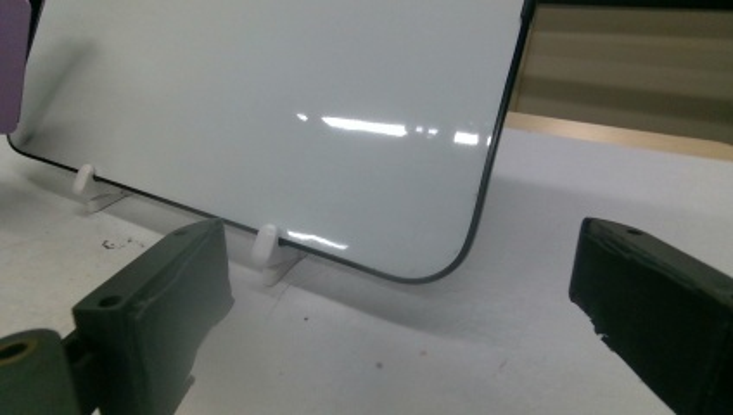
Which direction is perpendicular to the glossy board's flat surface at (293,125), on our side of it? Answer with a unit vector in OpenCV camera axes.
(-0.35, -0.13, -0.93)
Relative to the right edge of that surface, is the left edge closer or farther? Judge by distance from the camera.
farther
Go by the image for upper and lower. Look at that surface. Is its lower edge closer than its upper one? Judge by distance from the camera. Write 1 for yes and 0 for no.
1
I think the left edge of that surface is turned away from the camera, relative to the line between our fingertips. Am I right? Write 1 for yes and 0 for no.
1
